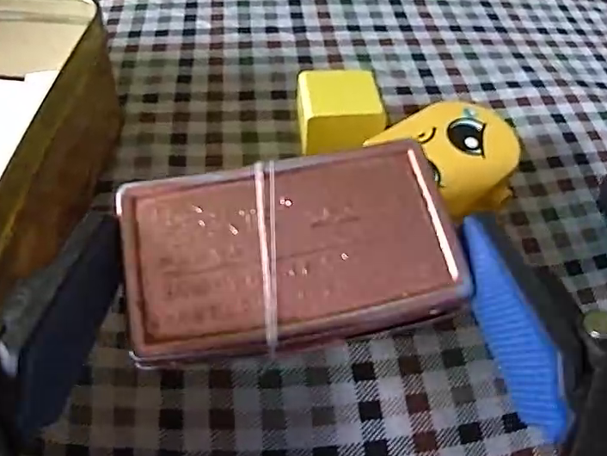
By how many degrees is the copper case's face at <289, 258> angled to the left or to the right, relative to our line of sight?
0 degrees
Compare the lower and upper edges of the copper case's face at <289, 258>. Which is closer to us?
The lower edge
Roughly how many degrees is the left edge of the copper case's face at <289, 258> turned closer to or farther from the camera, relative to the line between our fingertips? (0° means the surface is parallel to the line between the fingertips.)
1 degree farther from the camera
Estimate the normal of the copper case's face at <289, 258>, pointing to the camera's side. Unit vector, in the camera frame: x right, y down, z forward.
[0.02, -0.35, -0.93]
